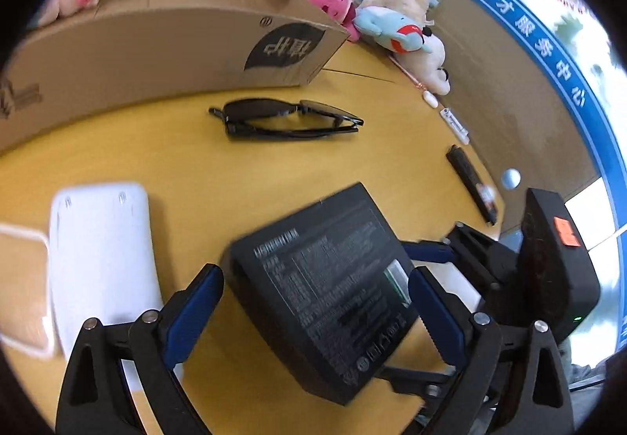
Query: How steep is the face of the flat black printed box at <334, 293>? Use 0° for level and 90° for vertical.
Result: 3°
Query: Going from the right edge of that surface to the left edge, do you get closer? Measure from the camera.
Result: yes
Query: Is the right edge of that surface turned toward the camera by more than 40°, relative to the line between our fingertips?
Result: no
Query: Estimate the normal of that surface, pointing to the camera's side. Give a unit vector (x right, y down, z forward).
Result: [0.45, -0.37, -0.81]
